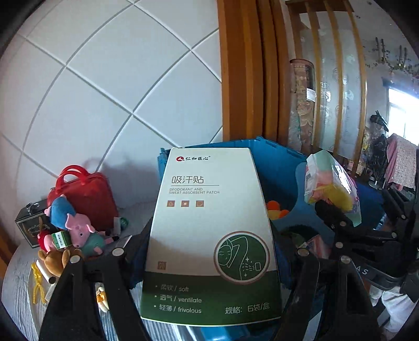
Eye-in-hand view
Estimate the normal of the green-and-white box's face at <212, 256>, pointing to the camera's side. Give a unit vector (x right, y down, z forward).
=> (0.03, -0.67, -0.74)
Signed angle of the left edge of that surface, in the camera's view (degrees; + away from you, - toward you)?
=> -3
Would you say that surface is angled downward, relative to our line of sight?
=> Nope
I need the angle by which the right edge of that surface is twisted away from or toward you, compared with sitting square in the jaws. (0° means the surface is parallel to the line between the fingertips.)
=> 0°
